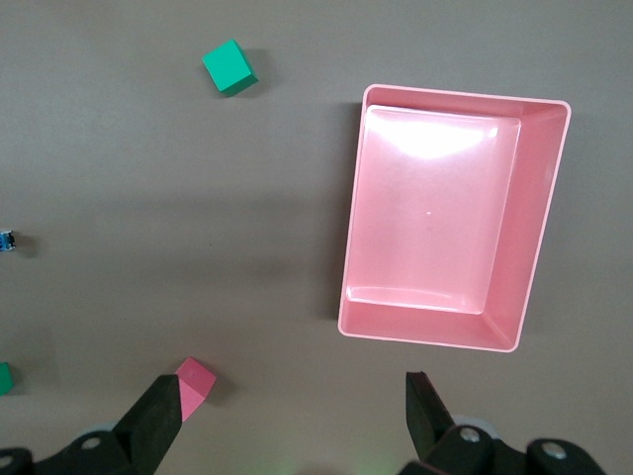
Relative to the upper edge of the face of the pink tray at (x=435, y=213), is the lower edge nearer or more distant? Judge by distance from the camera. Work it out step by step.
Normal (right, down, forward): [-0.07, 0.23, -0.97]
Result: more distant
